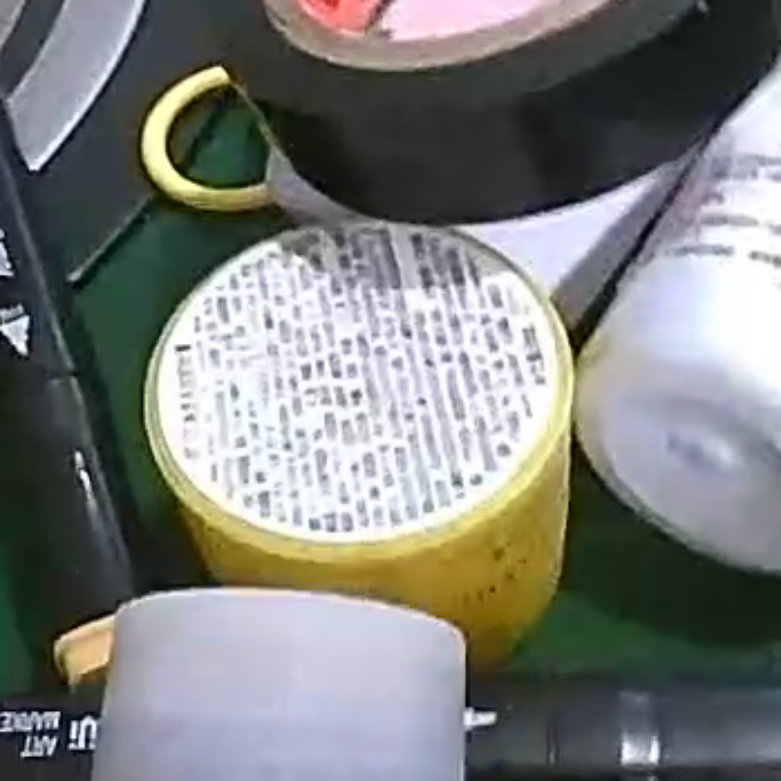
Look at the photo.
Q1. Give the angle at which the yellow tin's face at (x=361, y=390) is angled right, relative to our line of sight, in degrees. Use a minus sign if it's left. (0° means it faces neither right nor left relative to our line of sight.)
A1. -9

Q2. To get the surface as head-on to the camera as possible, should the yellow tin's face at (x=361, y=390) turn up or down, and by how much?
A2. Turn it down by 34°.

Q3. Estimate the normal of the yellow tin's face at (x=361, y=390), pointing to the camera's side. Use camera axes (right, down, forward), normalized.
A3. x=-0.11, y=-0.56, z=-0.82

